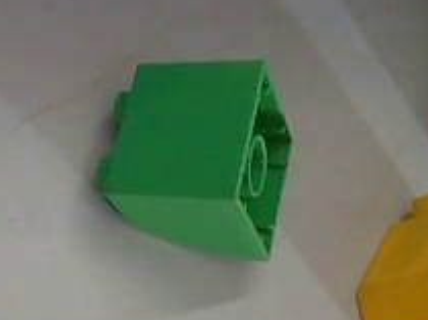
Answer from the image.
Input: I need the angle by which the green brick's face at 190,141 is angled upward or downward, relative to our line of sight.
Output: 31° up
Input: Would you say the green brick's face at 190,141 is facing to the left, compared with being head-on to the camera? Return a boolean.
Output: true
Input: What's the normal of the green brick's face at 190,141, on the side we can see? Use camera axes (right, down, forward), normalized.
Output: x=-0.30, y=-0.47, z=-0.83
